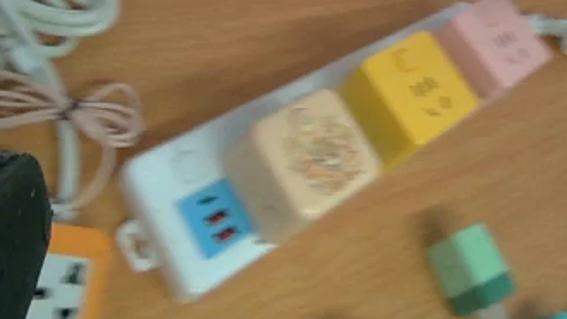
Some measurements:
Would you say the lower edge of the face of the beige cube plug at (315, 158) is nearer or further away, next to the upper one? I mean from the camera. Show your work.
Normal (right, down, forward): x=0.34, y=-0.31, z=-0.89
Result: Nearer.
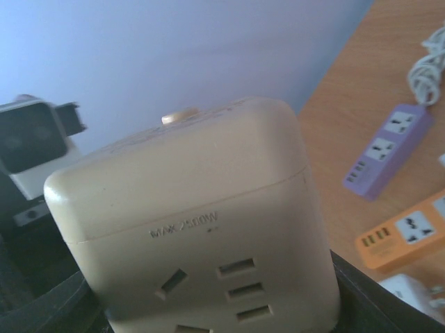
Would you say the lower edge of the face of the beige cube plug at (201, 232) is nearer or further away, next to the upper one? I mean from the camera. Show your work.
Normal (right, down, forward): x=0.00, y=0.30, z=-0.95
Result: Further away.
